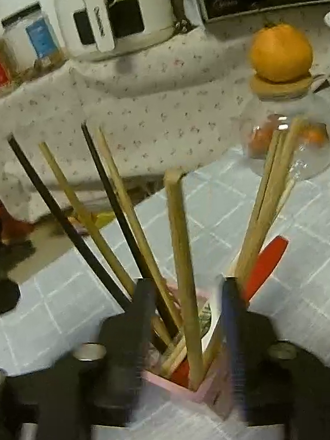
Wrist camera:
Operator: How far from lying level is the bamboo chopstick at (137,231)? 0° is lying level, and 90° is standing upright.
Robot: 56 deg
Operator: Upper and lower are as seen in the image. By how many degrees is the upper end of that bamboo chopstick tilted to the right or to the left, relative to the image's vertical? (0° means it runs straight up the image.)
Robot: left by 23 deg
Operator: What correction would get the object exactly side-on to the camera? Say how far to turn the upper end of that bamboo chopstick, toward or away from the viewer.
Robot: turn it away from the viewer by 9 deg
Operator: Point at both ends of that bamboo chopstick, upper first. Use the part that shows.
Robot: (97,130) and (181,330)
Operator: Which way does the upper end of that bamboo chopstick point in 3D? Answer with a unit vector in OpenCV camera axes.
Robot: x=-0.37, y=-0.92, z=-0.14
